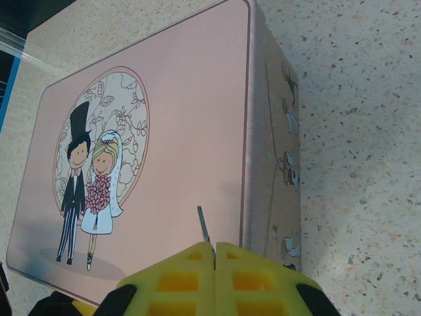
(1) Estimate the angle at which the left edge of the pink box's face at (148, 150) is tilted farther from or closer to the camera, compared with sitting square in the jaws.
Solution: 33° farther
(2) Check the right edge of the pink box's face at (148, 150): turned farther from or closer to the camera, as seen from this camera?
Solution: Closer
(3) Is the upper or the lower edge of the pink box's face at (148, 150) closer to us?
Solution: Lower
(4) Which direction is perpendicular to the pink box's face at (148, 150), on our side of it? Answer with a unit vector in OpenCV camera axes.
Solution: (-0.56, -0.20, -0.80)
